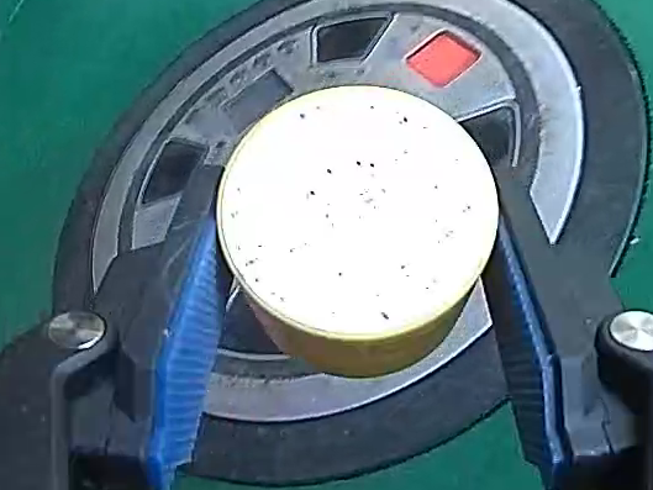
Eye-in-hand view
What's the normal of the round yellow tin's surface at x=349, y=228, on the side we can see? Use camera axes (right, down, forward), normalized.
[-0.02, -0.42, -0.91]
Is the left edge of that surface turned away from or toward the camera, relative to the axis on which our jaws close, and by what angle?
0 degrees
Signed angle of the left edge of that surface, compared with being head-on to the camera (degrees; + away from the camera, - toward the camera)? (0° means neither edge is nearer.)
0
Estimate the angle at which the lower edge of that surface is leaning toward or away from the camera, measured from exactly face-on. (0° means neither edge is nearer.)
Toward by 26 degrees
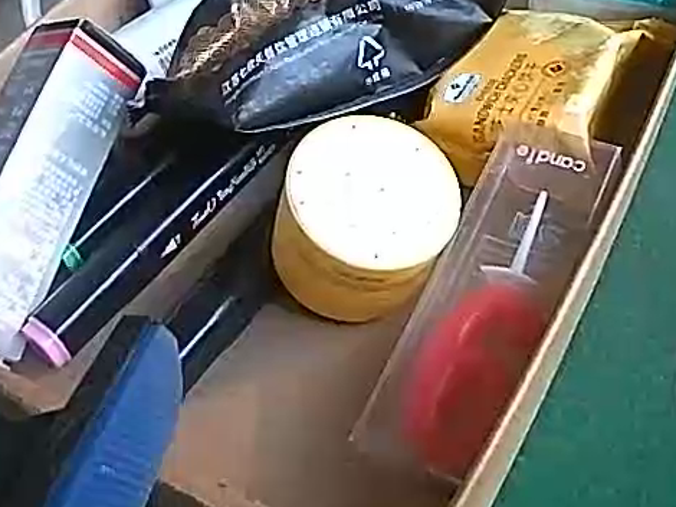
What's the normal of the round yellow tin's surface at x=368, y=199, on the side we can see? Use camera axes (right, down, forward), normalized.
[0.16, -0.40, -0.90]
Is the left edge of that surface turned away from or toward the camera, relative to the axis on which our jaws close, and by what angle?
Toward by 14 degrees
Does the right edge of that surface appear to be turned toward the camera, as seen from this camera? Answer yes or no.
No
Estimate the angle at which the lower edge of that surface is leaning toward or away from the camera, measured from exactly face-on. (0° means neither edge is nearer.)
Toward by 28 degrees
